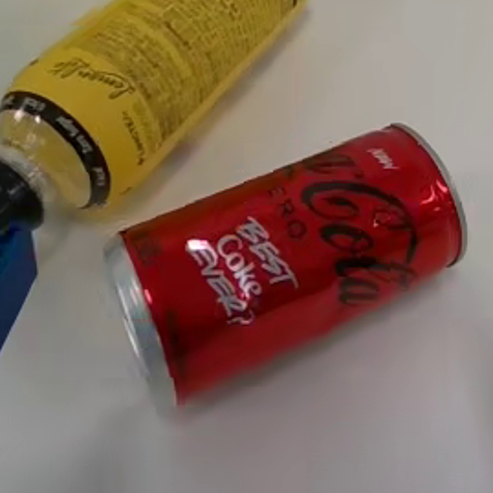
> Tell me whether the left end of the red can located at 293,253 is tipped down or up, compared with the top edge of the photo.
down
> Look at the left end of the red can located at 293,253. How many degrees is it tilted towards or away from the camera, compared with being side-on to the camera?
15° towards
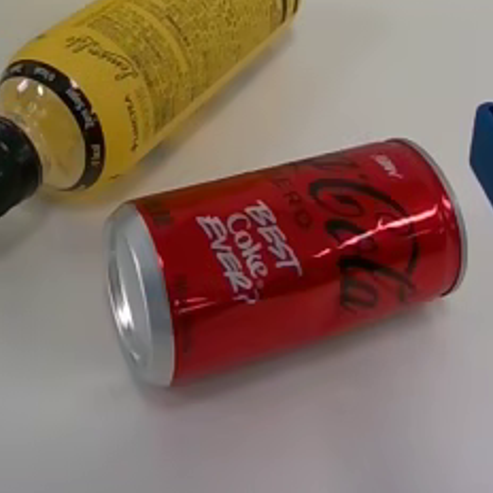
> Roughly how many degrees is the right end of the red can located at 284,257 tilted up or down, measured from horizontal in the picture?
19° up
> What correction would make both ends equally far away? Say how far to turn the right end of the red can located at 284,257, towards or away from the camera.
turn it 24° towards the camera
